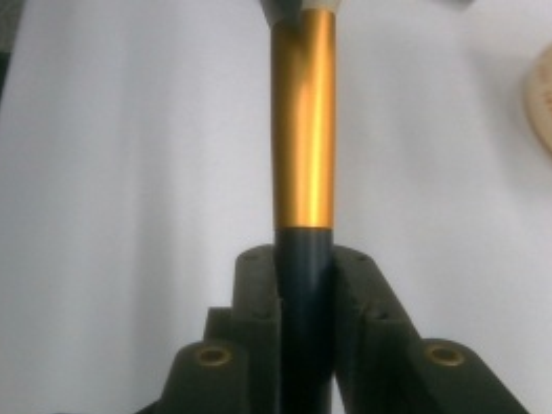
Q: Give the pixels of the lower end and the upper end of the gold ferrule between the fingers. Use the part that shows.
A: x=302, y=228 and x=304, y=10
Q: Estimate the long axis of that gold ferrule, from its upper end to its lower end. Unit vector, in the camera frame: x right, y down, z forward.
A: [-0.01, 0.99, -0.12]
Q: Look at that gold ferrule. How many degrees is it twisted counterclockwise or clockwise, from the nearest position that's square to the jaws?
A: 0°
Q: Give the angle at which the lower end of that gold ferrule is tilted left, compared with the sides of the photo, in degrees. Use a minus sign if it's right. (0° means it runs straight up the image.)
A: 1
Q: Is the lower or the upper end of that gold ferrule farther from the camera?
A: The upper end
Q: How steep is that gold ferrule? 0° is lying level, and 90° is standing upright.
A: 22°
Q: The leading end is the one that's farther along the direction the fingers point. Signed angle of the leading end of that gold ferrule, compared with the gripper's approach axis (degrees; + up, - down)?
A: 71
